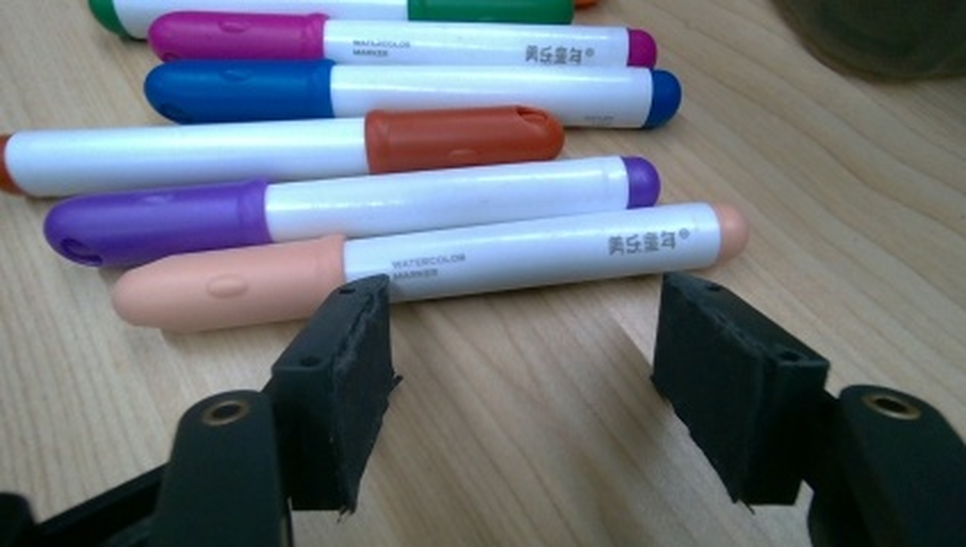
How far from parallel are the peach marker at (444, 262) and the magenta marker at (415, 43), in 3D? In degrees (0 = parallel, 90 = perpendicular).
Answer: 6°.
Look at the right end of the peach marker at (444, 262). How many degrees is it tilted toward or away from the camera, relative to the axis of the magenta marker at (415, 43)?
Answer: 1° away from the camera.
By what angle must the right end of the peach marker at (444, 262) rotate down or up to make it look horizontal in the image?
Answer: Turn it 7° down.
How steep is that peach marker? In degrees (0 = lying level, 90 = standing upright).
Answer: 1°.
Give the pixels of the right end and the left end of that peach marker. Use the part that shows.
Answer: (748, 228) and (113, 300)
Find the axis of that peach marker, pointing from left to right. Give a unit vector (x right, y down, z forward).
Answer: [0.99, -0.12, 0.07]
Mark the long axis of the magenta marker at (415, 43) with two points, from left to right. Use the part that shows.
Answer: (148, 39) and (654, 48)
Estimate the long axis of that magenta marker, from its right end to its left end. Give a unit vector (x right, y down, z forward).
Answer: [-1.00, 0.01, -0.06]
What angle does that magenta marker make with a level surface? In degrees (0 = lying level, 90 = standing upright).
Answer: 1°.
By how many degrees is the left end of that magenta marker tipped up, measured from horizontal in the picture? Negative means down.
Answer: 1
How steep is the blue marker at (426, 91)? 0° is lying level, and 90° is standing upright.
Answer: 1°.
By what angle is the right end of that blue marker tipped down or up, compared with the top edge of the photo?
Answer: 1° down.
